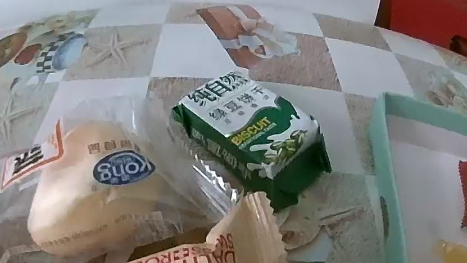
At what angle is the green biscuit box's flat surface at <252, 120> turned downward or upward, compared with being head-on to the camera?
Upward by 48°.

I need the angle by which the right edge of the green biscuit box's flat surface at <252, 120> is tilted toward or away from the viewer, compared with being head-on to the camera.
Away from the viewer by 3°.

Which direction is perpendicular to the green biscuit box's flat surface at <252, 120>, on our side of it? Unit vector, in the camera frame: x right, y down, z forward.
x=0.00, y=-0.72, z=-0.69

